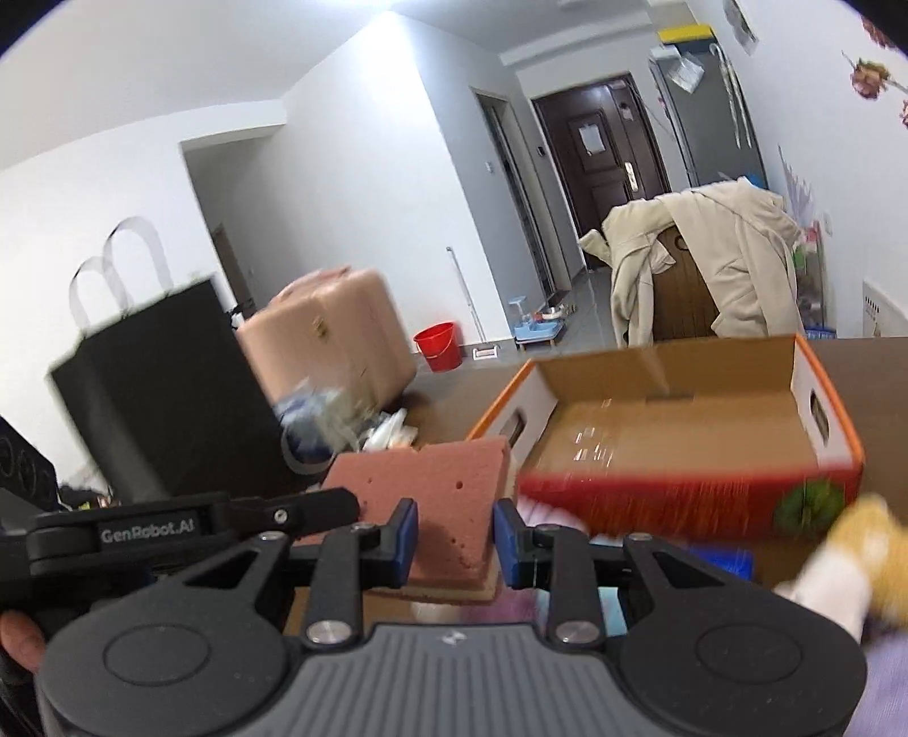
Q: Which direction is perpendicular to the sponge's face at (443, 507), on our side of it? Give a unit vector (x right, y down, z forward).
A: (-0.32, -0.79, -0.53)
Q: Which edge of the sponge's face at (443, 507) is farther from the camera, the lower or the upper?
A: Upper.
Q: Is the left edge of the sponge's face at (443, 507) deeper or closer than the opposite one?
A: Deeper.
